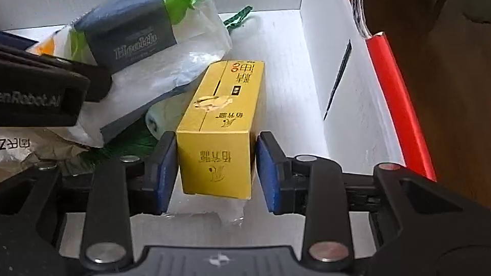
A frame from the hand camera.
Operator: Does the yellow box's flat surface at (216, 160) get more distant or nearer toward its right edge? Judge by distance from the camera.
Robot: Nearer.
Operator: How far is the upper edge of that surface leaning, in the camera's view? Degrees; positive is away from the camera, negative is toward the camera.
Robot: -26
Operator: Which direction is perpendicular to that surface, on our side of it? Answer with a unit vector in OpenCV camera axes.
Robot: x=-0.16, y=0.37, z=-0.91
